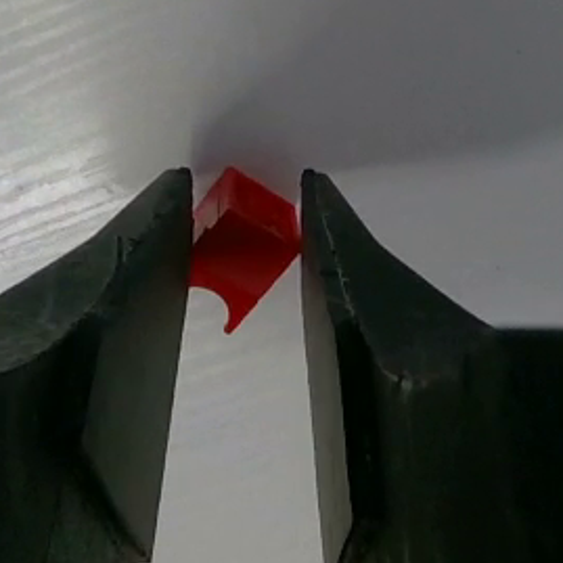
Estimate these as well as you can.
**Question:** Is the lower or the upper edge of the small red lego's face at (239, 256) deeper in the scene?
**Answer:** Lower.

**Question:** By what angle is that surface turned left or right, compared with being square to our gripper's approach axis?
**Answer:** 3° right.

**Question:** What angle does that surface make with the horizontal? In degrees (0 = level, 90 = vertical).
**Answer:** 6°.

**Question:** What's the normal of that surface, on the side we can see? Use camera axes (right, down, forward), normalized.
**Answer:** (0.03, 0.48, -0.88)

